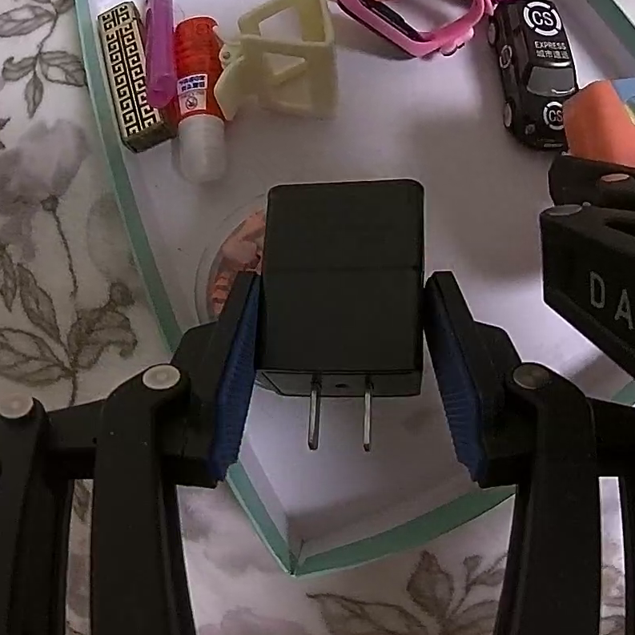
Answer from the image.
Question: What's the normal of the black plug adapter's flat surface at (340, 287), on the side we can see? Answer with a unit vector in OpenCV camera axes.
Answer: (-0.11, -0.13, -0.98)

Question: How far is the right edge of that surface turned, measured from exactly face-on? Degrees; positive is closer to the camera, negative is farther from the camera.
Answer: 4

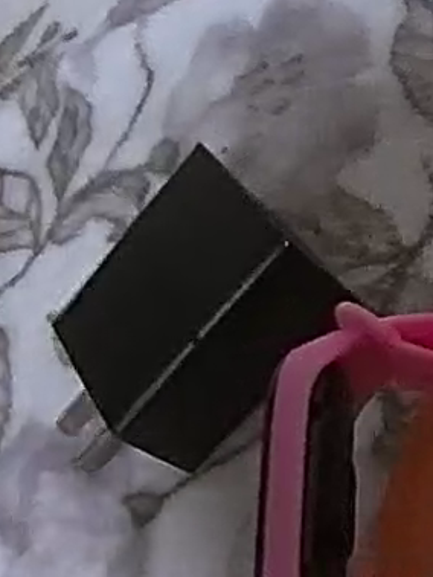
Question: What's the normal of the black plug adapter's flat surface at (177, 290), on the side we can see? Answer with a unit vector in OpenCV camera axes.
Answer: (-0.61, -0.40, -0.69)

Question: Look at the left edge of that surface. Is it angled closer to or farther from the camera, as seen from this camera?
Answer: farther

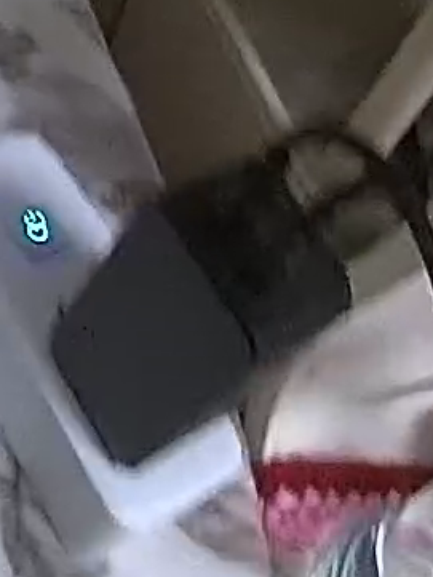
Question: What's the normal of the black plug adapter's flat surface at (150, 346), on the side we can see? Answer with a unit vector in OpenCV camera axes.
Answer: (-0.65, 0.34, -0.68)

